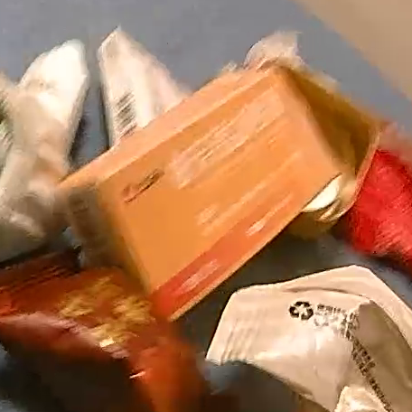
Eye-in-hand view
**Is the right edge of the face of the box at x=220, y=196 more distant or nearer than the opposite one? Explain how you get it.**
Normal (right, down, forward): x=0.64, y=-0.20, z=-0.74
Result: More distant

